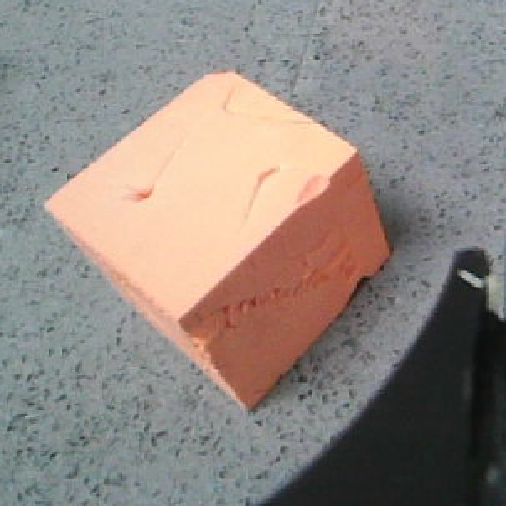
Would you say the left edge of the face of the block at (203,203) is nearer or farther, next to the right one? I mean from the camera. Farther.
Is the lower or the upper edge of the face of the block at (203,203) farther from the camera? Upper.
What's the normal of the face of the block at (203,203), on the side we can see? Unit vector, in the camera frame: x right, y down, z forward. x=-0.28, y=-0.52, z=-0.81
